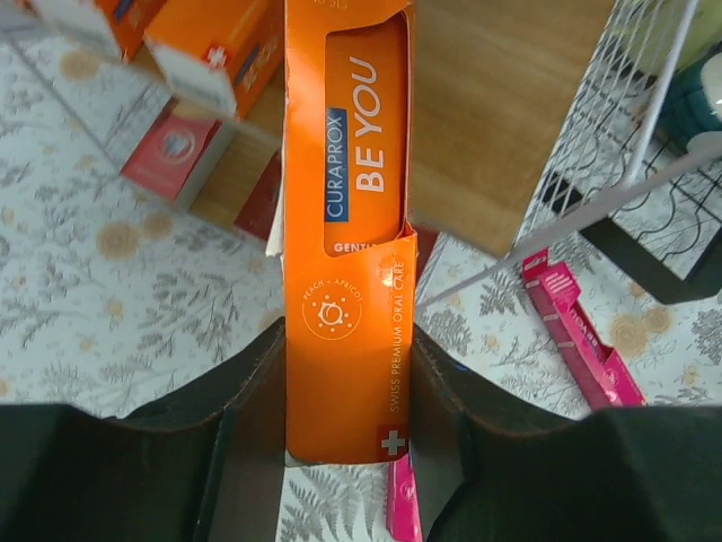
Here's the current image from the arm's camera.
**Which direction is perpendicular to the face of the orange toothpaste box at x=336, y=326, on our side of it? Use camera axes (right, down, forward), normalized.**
[0.07, 0.02, -1.00]

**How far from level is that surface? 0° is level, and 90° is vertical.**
14 deg.

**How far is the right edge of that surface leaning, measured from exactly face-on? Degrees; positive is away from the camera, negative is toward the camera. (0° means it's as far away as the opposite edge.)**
1

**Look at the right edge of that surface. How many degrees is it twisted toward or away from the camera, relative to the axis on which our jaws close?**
3 deg away from the camera.

